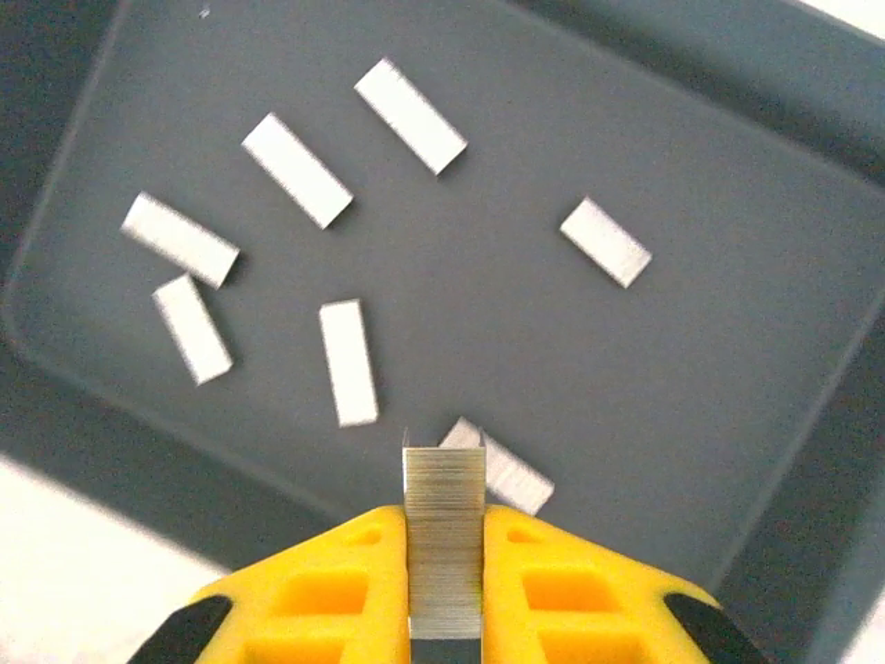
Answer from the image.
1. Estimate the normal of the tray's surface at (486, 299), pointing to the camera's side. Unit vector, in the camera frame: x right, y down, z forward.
x=-0.04, y=0.08, z=-1.00
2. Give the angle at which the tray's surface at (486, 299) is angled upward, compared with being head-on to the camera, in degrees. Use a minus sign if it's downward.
-1
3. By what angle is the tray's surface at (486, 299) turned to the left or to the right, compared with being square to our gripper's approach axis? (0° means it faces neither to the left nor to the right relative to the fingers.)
Left by 2°
